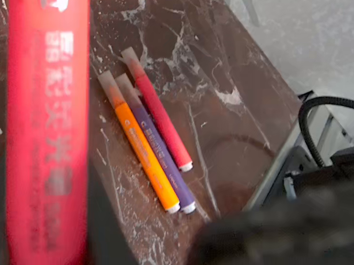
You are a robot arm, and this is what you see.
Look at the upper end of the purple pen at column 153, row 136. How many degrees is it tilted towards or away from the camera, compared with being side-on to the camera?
Towards by 2°.
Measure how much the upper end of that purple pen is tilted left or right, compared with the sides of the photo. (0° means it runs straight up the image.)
Left by 29°.
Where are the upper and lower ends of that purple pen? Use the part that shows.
column 119, row 75 and column 193, row 211
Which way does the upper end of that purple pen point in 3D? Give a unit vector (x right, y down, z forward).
[-0.50, -0.86, -0.05]
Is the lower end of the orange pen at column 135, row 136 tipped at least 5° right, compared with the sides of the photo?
Yes.
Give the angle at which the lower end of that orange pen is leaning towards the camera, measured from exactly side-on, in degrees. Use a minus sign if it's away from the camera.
-1
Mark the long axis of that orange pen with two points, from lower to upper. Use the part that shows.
column 175, row 212 and column 102, row 72
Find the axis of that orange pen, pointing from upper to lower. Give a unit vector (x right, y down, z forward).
[0.50, 0.86, 0.06]
